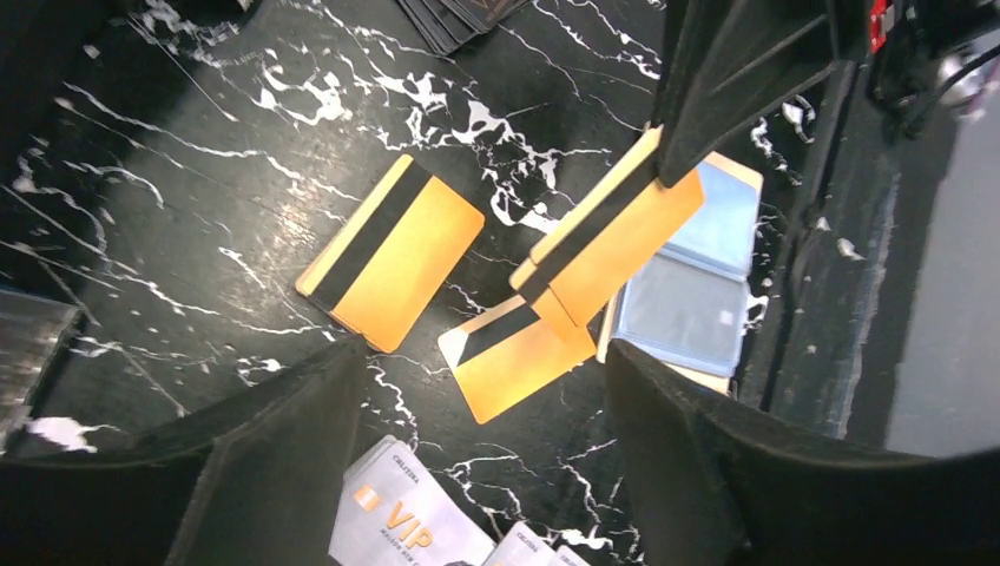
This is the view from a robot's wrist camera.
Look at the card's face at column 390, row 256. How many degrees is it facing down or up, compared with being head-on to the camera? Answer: 8 deg up
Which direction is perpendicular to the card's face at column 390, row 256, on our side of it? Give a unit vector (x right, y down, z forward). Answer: (0.37, -0.09, -0.93)
